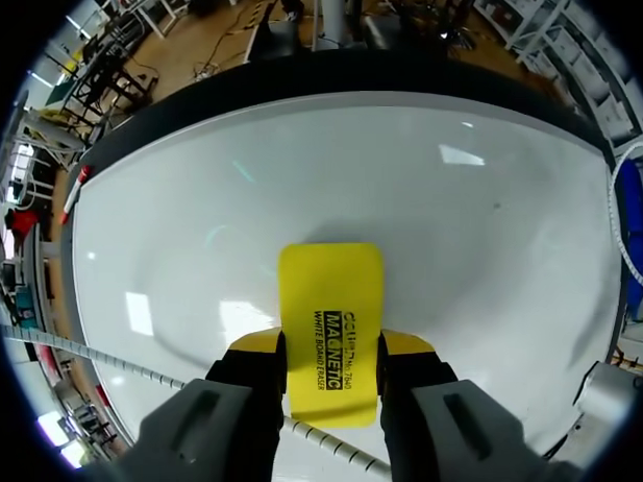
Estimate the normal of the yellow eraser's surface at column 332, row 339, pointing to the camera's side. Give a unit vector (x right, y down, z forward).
(-0.06, -0.07, -1.00)
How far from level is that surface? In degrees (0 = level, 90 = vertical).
2°
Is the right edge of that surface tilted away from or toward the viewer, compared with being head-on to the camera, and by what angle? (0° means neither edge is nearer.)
0°
